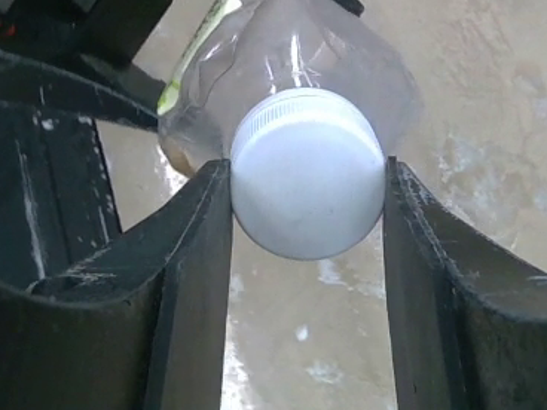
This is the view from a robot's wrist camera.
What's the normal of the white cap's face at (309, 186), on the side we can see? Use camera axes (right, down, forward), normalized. [-0.01, 0.35, -0.93]
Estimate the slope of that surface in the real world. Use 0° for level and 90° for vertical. 30 deg.
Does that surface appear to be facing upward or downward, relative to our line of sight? Down.
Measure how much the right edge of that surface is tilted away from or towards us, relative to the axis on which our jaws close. 3 deg away.
